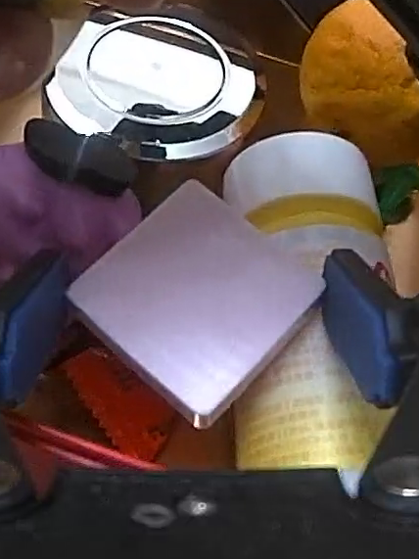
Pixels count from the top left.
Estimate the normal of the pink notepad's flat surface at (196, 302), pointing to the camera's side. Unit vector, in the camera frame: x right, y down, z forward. x=0.06, y=-0.40, z=-0.91
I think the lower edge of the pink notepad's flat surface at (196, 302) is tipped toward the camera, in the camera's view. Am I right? yes
